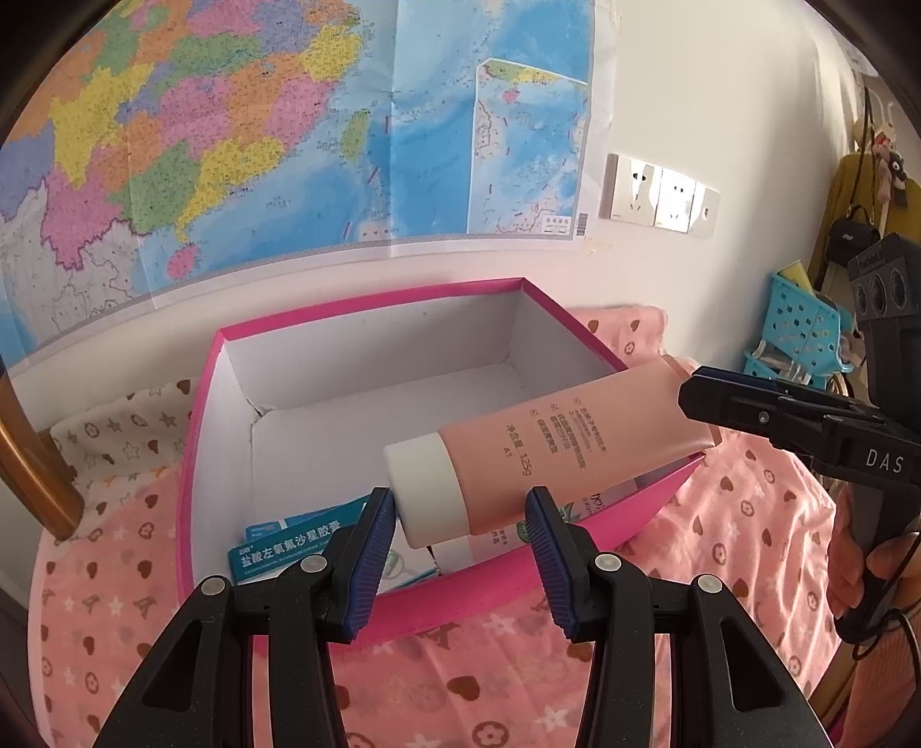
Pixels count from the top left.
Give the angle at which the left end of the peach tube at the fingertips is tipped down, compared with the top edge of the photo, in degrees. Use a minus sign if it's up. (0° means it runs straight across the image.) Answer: 20
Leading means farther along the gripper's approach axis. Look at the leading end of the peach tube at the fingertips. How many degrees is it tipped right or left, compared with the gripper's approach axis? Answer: 72° right
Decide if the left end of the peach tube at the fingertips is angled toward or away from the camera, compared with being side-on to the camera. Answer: toward
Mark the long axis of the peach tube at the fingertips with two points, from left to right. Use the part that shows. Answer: (394, 500) and (703, 389)
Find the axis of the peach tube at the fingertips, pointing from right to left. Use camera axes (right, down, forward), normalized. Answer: [-0.93, 0.23, -0.28]
